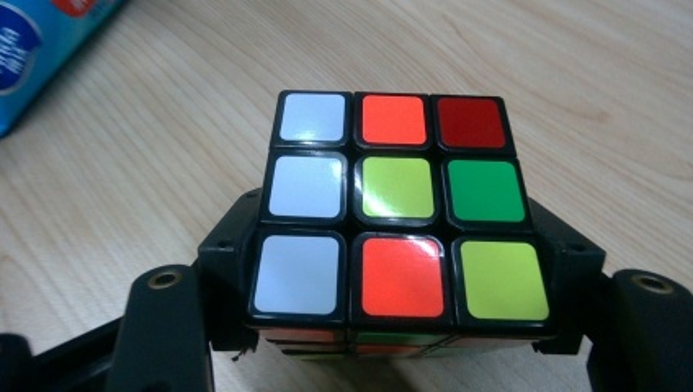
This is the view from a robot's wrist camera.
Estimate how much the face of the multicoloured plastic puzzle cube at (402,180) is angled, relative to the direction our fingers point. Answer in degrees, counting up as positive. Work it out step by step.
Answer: Normal (right, down, forward): x=0.01, y=-0.45, z=-0.89
Fingers: x=-0.01, y=-0.29, z=0.96
Result: 44
